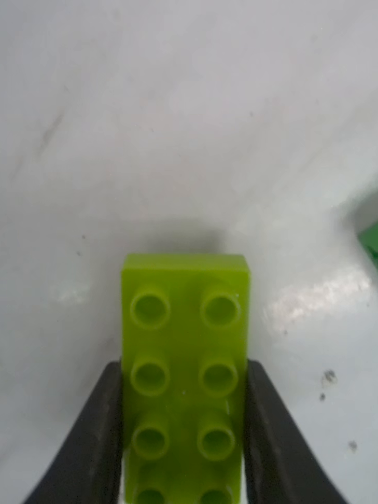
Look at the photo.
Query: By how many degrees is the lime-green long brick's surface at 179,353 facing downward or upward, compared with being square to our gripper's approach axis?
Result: up by 22°
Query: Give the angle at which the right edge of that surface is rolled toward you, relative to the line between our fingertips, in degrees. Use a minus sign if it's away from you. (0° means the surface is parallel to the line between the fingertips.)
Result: 1
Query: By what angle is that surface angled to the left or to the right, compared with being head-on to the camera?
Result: left by 2°
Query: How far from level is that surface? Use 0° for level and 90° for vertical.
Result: 4°
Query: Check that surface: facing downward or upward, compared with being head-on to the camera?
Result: down
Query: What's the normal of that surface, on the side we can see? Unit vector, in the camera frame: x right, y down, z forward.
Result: (-0.01, 0.25, -0.97)
